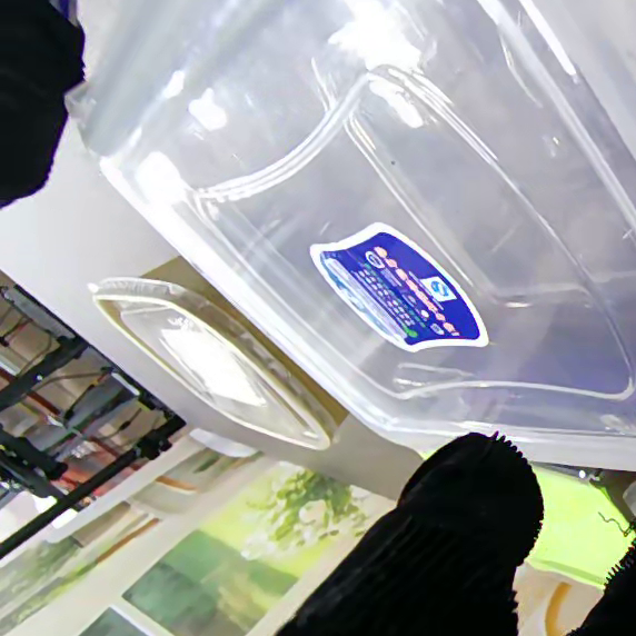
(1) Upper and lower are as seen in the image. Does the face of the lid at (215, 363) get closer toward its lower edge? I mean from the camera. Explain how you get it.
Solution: Normal (right, down, forward): [-0.69, 0.63, -0.35]
Result: no
